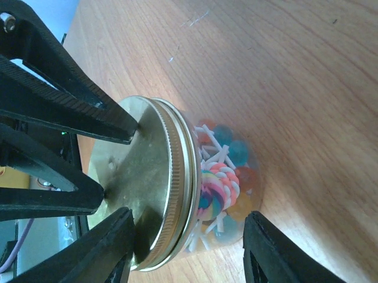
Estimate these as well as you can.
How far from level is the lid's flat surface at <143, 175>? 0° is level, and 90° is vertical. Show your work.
Normal (right, down, forward): x=-0.72, y=-0.13, z=-0.68
Up: x=-0.72, y=-0.12, z=-0.68
Result: 1 degree.

